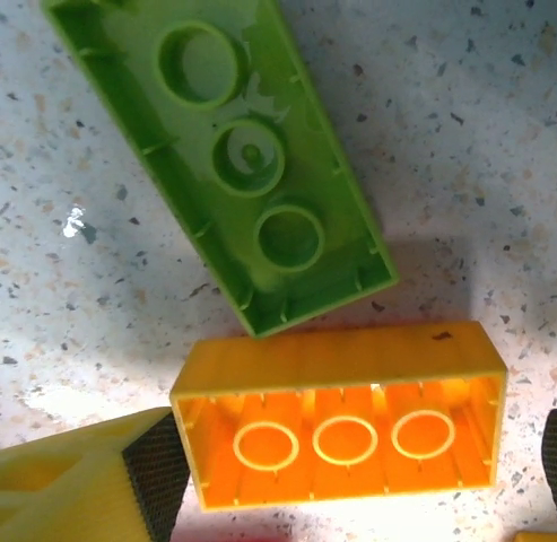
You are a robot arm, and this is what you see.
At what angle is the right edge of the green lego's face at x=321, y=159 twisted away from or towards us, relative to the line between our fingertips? Away from us by 5 deg.
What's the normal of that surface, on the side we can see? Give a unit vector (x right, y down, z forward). (-0.10, 0.38, -0.92)
